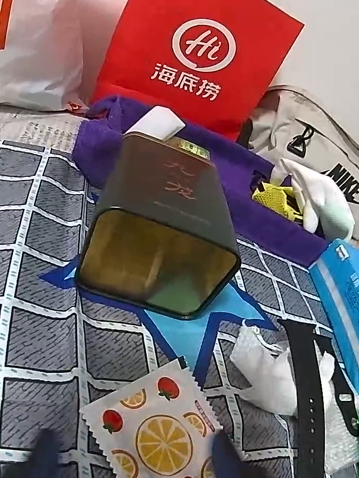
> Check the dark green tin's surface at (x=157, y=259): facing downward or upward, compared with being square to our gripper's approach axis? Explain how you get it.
Normal (right, down, forward): (0.01, 0.61, -0.79)
Fingers: (-0.15, 0.09, 0.99)
Result: Down
